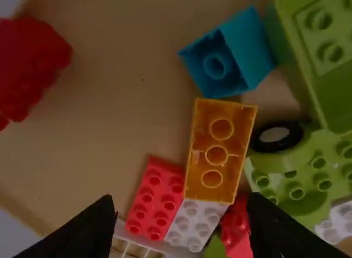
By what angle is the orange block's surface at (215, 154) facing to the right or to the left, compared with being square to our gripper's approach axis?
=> 6° to the left
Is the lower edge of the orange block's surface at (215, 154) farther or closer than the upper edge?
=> farther
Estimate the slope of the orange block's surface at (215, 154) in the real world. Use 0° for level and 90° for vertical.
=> 3°
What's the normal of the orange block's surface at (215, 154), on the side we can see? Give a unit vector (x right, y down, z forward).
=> x=-0.13, y=0.36, z=-0.92
